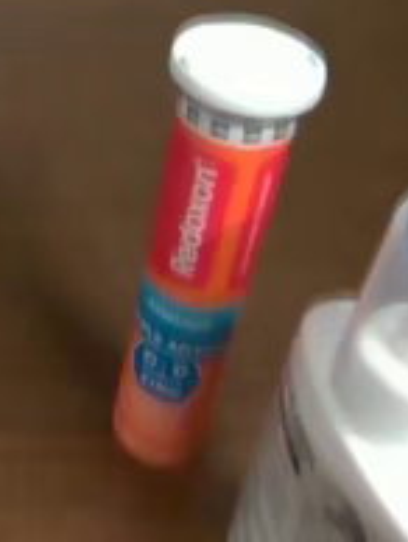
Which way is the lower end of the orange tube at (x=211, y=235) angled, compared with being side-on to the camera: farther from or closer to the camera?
farther

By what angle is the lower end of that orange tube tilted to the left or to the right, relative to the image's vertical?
left by 16°

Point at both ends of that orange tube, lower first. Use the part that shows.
(x=145, y=463) and (x=272, y=19)

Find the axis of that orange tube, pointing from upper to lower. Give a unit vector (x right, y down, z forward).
[-0.22, 0.68, 0.70]

